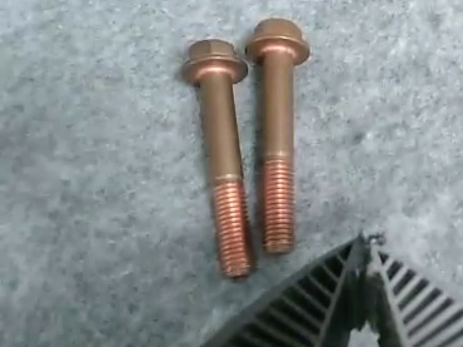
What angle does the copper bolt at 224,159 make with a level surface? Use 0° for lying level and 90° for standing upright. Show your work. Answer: Ends: upper 210,39; lower 237,278
Axis, lower to upper (right, down, forward): (-0.10, -0.94, 0.32)
Up: (-0.30, -0.35, -0.89)
Result: 4 deg.
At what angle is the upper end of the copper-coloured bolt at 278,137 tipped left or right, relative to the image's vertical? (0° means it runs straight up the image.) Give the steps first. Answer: Ends: upper 277,19; lower 278,253
Result: 0 deg.
